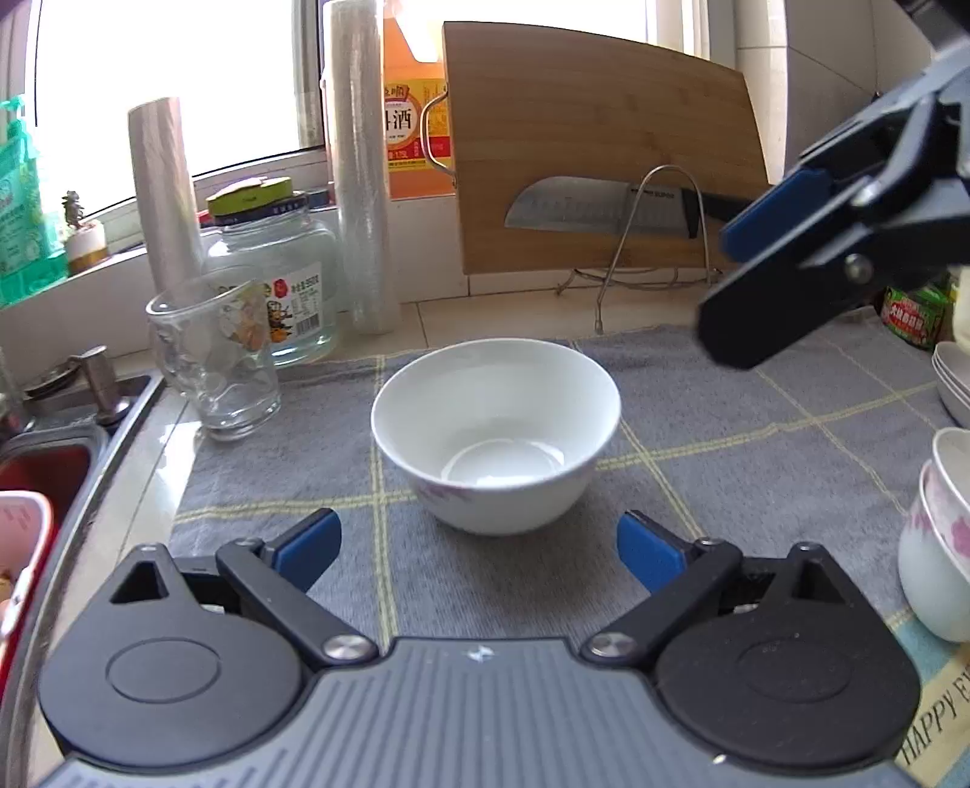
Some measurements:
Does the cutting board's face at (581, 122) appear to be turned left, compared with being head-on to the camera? nope
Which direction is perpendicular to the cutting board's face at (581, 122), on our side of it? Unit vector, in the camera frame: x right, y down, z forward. x=0.19, y=0.15, z=-0.97
